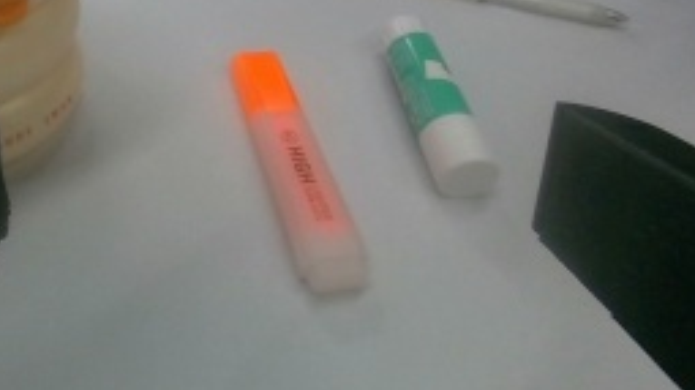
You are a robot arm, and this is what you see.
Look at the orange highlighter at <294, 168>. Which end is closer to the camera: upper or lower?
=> Lower
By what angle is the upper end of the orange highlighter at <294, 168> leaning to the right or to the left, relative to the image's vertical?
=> Left by 21 degrees
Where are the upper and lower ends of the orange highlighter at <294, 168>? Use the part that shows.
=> <249, 50> and <343, 294>
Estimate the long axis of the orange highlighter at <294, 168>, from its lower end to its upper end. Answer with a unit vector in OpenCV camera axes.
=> [-0.34, -0.79, 0.51]
